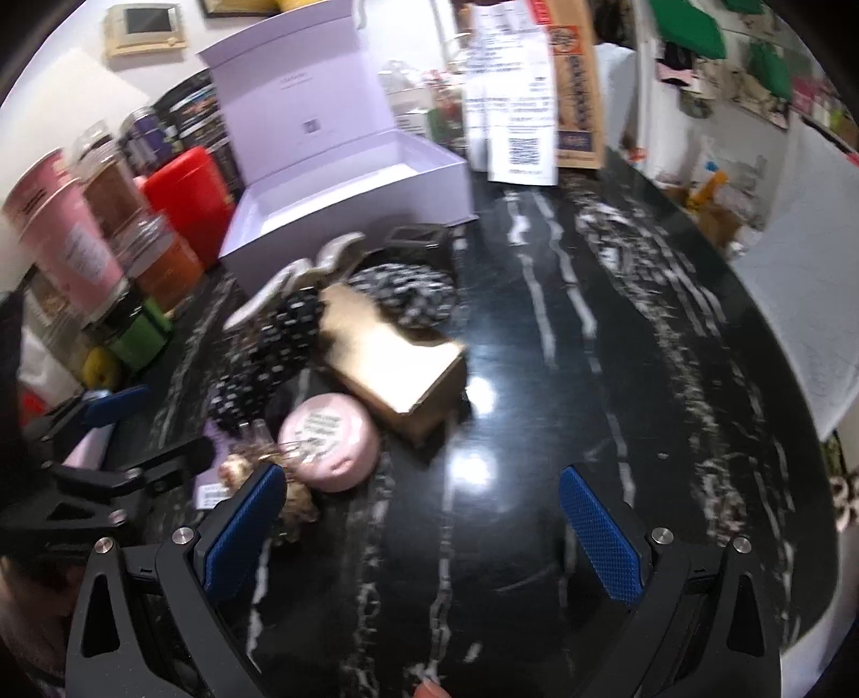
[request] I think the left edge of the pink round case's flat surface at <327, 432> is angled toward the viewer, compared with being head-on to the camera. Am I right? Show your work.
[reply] Normal (right, down, forward): [-0.18, -0.63, -0.76]
Result: no
